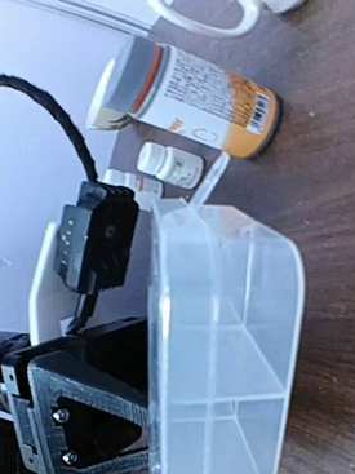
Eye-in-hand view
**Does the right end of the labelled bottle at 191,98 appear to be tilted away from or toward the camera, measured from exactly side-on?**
away from the camera

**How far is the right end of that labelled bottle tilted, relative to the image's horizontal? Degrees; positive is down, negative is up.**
25

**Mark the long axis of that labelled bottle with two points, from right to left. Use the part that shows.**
272,139 and 108,63

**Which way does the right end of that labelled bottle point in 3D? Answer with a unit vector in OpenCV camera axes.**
x=0.87, y=0.30, z=0.38

